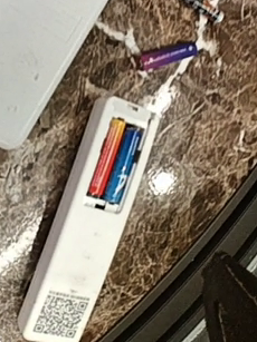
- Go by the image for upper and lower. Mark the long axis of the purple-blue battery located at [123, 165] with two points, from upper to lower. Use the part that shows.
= [136, 127] and [110, 203]
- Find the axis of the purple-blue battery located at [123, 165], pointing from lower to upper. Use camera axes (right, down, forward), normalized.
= [0.31, -0.95, 0.00]
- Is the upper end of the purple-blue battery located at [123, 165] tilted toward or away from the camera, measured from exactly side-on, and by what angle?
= Away by 1 degree.
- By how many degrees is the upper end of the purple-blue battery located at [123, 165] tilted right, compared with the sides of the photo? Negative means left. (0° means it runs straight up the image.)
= 18
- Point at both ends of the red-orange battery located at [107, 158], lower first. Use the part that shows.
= [94, 196] and [119, 119]
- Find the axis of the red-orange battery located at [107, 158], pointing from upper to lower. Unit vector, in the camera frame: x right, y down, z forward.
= [-0.30, 0.95, 0.01]
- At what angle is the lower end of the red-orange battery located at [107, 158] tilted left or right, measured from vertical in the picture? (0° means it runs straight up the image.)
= Left by 18 degrees.
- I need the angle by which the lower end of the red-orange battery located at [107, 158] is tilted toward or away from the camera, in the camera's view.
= 0 degrees.
